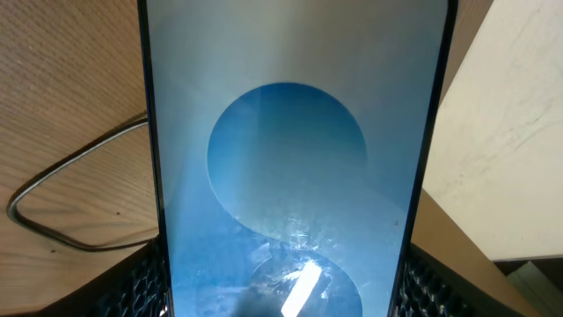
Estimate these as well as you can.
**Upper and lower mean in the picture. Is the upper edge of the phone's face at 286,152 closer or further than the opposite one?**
closer

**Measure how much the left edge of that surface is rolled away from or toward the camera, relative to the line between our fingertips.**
away from the camera by 4 degrees

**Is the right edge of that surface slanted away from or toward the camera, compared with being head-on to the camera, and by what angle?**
toward the camera by 3 degrees

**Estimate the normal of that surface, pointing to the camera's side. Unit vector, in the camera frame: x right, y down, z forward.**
(-0.07, 0.30, -0.95)

